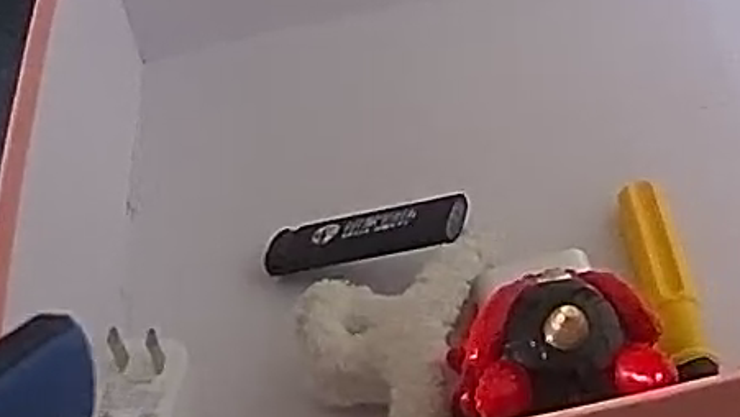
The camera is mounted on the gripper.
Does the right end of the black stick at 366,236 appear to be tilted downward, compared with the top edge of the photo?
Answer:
no
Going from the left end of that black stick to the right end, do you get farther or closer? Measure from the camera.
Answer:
closer
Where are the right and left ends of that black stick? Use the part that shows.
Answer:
470,215 and 262,257
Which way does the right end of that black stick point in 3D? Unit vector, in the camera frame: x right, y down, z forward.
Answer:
x=0.85, y=-0.18, z=-0.49
